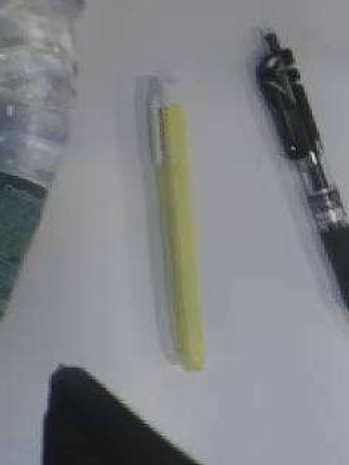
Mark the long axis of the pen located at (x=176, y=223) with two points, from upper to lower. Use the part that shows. (x=164, y=78) and (x=190, y=369)
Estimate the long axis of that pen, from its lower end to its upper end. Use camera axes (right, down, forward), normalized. [-0.08, -1.00, -0.03]
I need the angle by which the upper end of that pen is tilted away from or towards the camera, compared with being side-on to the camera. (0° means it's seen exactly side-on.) 1 deg towards the camera
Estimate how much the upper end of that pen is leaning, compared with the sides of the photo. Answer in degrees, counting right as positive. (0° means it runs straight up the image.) -5
